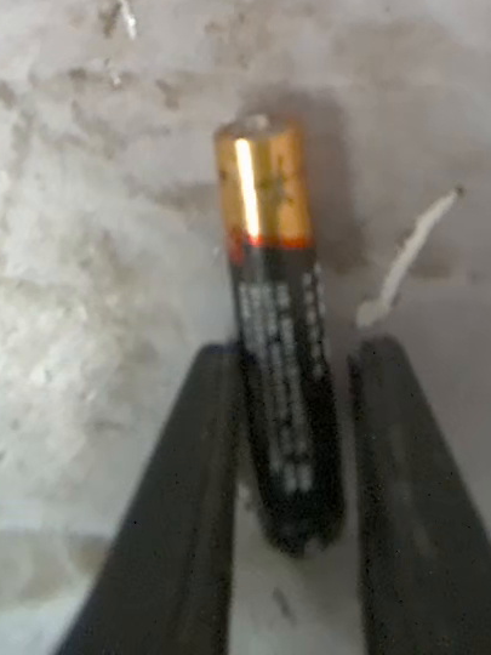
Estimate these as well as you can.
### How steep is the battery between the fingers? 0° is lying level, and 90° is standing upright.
1°

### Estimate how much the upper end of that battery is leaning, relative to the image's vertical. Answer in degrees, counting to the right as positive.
-7

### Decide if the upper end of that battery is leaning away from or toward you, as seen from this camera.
Toward

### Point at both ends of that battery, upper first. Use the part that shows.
(254,113) and (306,552)

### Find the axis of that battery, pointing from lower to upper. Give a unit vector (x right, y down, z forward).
x=-0.14, y=-0.91, z=-0.38

